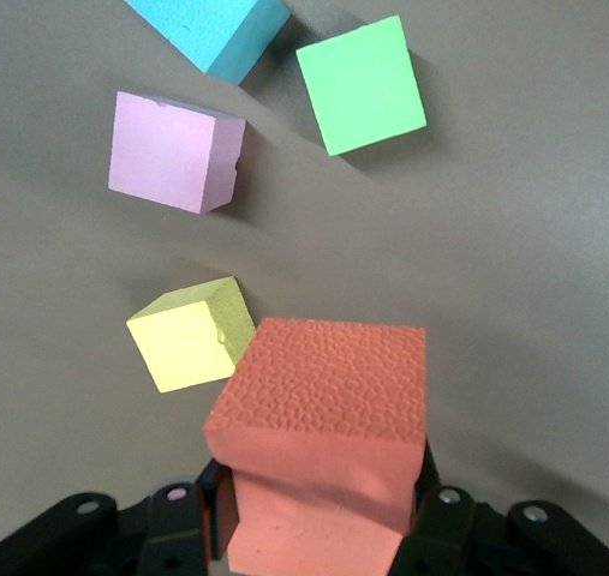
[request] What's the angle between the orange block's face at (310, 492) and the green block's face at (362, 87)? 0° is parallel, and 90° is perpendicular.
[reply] 9°
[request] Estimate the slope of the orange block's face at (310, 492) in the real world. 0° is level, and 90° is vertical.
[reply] 8°
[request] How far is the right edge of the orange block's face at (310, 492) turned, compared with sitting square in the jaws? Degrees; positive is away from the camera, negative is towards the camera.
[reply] -7
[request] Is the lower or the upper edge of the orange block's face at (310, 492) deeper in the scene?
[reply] lower
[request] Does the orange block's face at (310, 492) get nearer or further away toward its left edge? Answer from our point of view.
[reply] further away
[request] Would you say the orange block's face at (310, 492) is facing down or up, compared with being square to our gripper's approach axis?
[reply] down
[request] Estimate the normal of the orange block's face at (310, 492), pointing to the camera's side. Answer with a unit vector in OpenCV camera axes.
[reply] [-0.22, 0.43, -0.88]
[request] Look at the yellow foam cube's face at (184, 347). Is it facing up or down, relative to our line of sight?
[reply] down
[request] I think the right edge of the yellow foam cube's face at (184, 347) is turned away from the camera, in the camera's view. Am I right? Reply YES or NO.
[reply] NO
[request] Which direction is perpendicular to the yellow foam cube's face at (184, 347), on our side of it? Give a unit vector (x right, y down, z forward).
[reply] [-0.16, 0.31, -0.94]
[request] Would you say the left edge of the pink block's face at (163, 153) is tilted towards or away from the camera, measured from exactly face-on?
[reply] away
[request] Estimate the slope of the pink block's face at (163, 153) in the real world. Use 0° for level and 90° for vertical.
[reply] 0°
